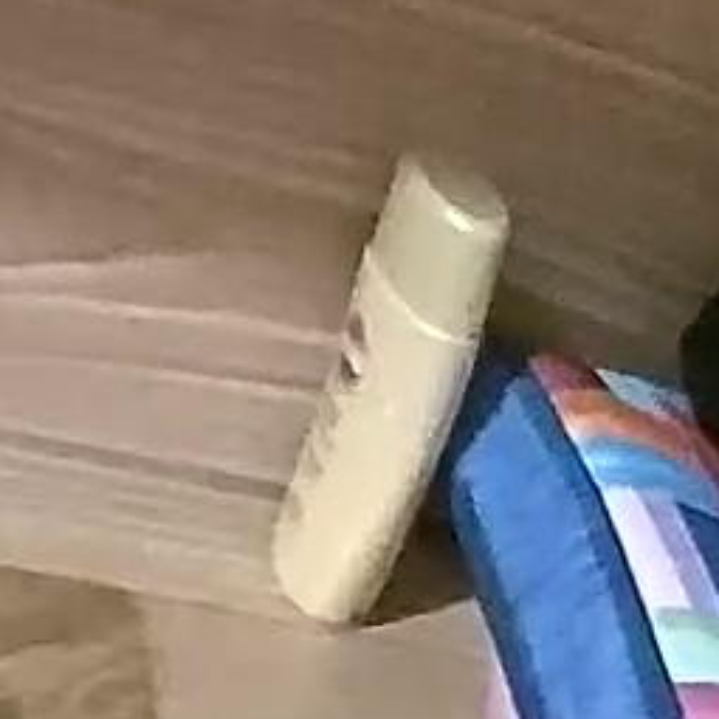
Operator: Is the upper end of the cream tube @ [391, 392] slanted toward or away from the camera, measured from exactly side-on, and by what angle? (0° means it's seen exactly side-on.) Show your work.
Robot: Ends: upper [462, 168]; lower [307, 612]
Axis, lower to upper (right, down, forward): [0.32, -0.85, -0.42]
Result: 26 deg toward the camera
